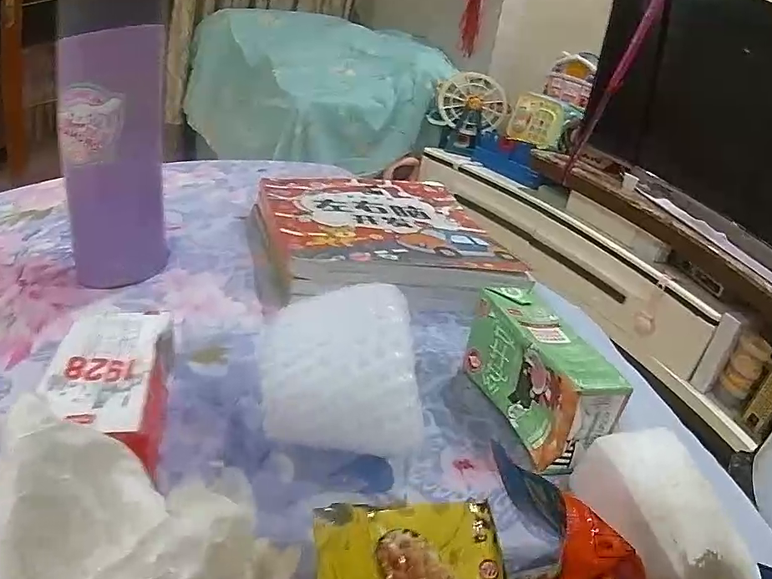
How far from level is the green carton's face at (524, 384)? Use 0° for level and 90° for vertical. 90 degrees
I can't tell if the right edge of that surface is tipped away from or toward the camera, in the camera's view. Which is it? Toward the camera
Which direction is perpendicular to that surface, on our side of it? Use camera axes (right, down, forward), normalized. (-0.92, 0.01, -0.39)
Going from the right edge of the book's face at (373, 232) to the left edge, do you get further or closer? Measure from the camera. Closer
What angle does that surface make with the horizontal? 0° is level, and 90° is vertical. 1 degree
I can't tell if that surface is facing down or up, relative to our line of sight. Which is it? Up
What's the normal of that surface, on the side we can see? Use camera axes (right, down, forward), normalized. (0.18, -0.88, -0.45)
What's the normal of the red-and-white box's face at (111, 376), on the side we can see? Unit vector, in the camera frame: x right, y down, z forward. (0.18, -0.89, -0.41)
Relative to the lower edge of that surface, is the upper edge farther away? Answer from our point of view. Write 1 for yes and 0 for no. 1
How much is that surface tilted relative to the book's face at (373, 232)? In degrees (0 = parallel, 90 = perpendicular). 2 degrees
